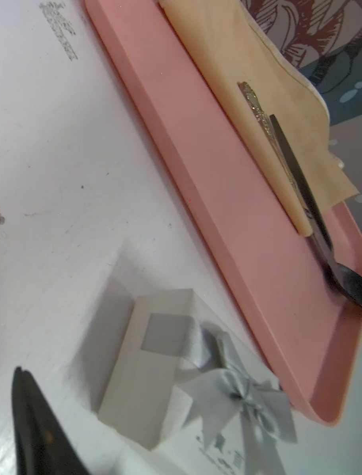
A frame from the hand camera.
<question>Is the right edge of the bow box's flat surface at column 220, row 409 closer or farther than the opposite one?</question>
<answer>Farther</answer>
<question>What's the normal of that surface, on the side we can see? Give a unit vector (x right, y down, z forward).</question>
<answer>x=0.83, y=-0.18, z=-0.53</answer>
